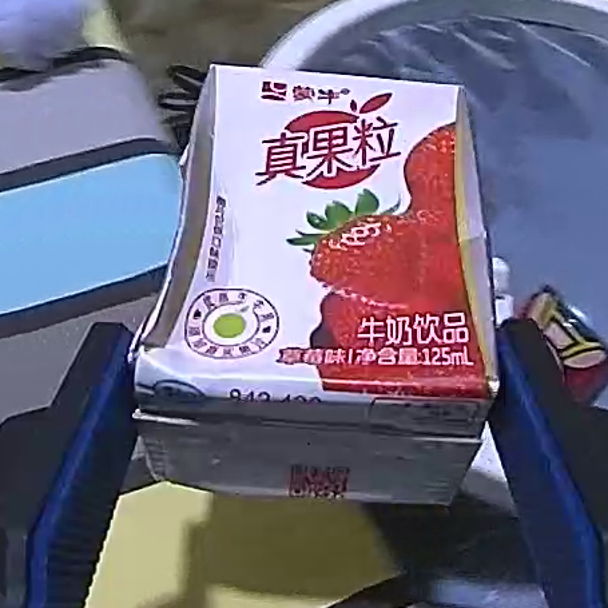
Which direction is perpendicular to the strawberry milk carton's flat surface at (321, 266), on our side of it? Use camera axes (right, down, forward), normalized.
[0.03, -0.52, -0.86]
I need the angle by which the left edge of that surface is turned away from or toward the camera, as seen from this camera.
toward by 3°
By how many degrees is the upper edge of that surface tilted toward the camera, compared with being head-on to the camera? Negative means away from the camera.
-34
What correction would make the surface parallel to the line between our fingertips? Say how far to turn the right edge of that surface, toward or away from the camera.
turn it toward the camera by 2°
